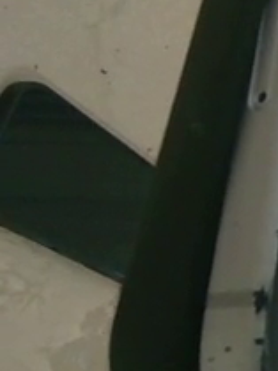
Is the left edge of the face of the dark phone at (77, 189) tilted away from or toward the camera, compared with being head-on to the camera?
toward
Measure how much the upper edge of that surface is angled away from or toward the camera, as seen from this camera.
5° toward
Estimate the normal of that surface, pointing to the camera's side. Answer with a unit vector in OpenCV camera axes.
x=0.76, y=0.06, z=-0.65
